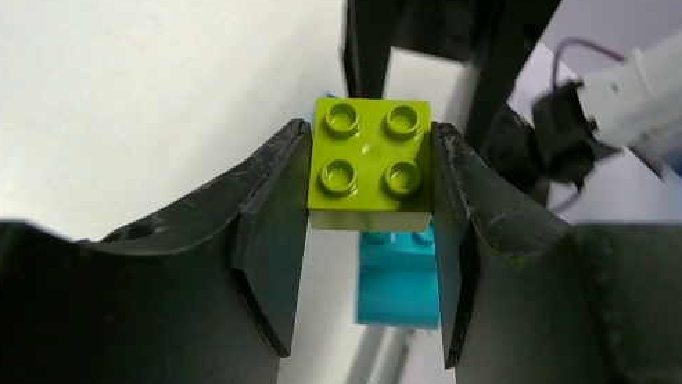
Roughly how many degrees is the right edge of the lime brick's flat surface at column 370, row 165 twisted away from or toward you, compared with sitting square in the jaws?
3 deg away from me
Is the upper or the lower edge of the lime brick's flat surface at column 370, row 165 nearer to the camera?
the lower edge
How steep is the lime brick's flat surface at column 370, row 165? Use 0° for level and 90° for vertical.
34 deg
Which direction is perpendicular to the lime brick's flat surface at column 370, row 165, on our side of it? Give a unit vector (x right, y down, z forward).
[-0.03, -0.32, -0.95]
